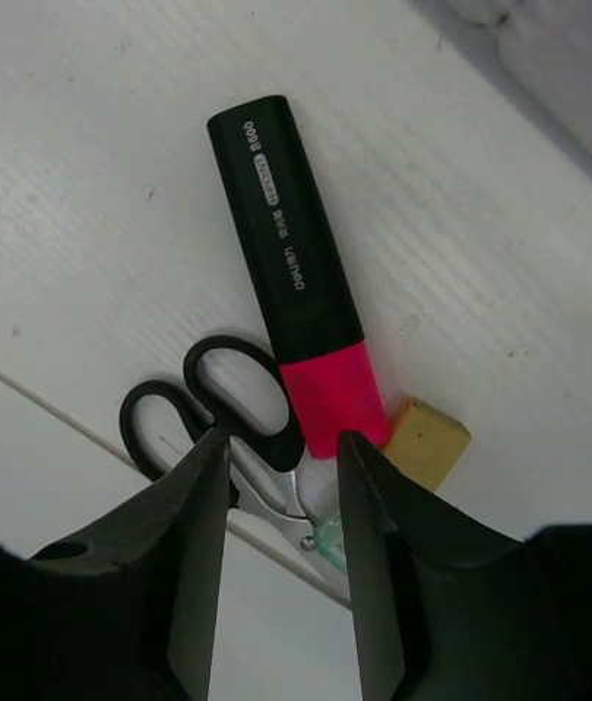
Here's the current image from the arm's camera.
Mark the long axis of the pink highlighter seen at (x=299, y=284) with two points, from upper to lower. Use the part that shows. (x=244, y=104) and (x=350, y=454)
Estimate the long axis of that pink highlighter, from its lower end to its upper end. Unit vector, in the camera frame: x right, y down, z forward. x=-0.29, y=-0.94, z=-0.18
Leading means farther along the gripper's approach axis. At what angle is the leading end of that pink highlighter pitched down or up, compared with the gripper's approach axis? 53° up
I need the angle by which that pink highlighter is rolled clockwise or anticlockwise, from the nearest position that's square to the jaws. 20° anticlockwise
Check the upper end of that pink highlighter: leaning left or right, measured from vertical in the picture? Left
